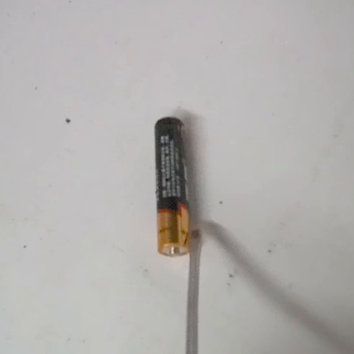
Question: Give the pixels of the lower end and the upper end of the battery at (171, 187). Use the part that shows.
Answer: (175, 255) and (168, 116)

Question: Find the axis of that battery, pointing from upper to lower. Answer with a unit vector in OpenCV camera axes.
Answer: [0.05, 0.85, -0.53]

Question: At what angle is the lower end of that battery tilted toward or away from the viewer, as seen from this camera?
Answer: Toward the viewer by 31°.

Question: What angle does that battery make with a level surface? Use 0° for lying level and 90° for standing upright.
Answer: 2°.

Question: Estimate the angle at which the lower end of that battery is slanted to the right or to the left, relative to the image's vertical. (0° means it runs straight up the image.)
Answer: To the right by 3°.

